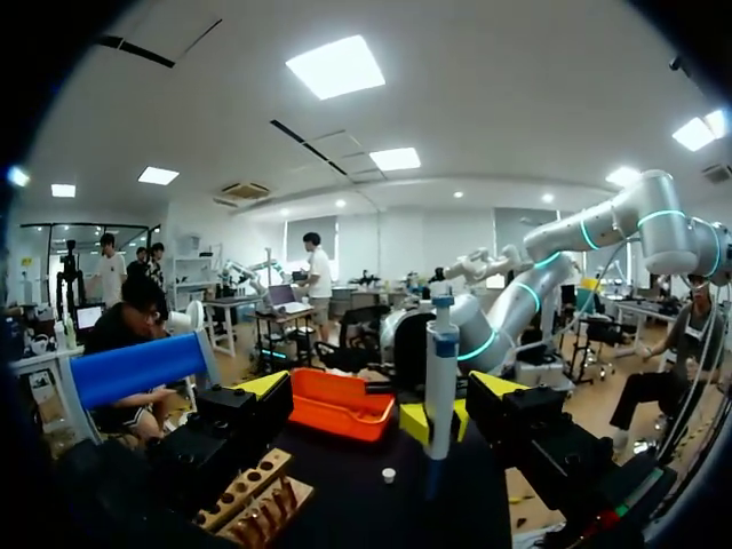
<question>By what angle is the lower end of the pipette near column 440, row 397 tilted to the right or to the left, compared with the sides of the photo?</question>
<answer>To the left by 2°.</answer>
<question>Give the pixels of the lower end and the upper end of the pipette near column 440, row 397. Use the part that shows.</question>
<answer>column 432, row 498 and column 440, row 293</answer>
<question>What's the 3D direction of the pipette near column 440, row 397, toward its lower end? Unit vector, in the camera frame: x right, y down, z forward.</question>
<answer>(0.05, 1.00, -0.06)</answer>
